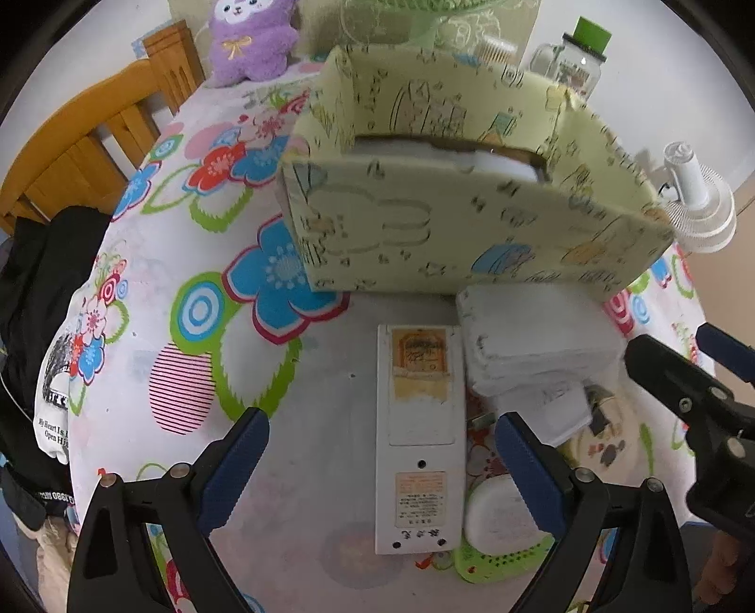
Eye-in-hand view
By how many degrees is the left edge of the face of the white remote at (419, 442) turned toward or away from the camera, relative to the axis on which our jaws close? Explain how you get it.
Normal (right, down, forward): (0.01, -0.35, -0.94)
Line between the fingertips: (1.00, 0.01, 0.00)
Result: 0 degrees
